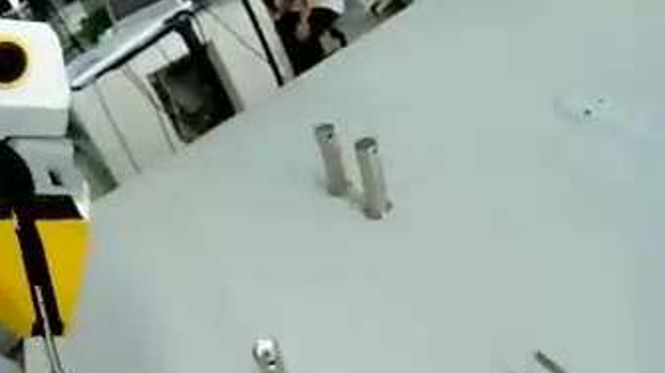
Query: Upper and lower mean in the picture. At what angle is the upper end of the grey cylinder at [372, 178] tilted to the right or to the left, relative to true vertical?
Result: 0 degrees
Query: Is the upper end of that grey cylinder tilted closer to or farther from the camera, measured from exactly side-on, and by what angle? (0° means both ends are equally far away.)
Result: 32 degrees closer to the camera
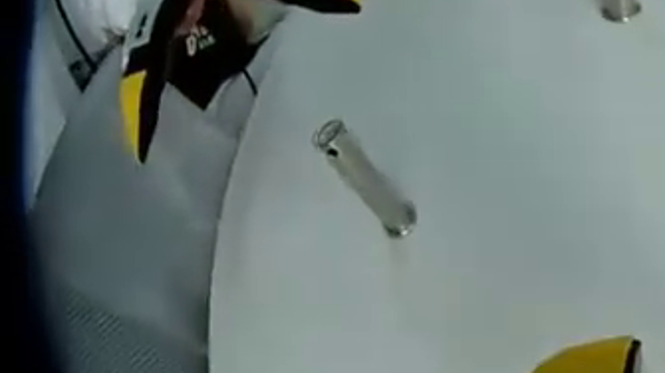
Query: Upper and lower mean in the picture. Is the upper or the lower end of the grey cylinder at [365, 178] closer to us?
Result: the upper end
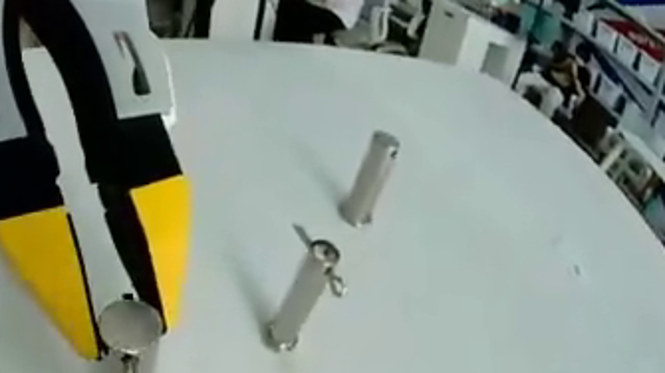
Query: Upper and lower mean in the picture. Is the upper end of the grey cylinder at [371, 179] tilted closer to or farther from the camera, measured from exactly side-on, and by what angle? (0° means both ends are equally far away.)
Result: 28 degrees closer to the camera
